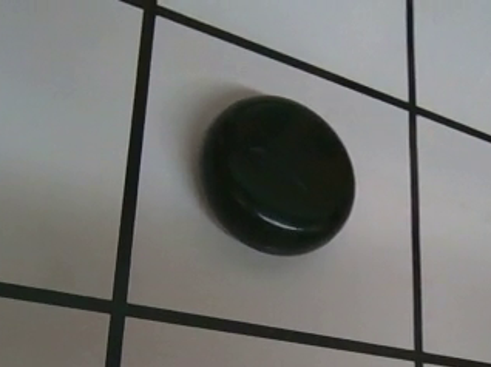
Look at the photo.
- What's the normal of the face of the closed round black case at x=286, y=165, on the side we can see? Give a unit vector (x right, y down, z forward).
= x=0.38, y=-0.41, z=-0.83
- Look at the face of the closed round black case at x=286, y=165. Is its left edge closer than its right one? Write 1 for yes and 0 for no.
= 1
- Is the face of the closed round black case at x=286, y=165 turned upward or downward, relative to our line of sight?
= Up
